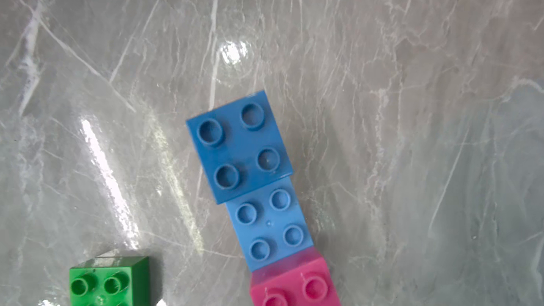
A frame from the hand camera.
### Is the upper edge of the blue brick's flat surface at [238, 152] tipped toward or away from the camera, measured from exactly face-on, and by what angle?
Away by 5 degrees

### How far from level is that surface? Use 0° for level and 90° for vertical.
3 degrees

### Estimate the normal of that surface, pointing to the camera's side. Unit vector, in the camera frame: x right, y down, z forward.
x=0.06, y=-0.08, z=-0.99

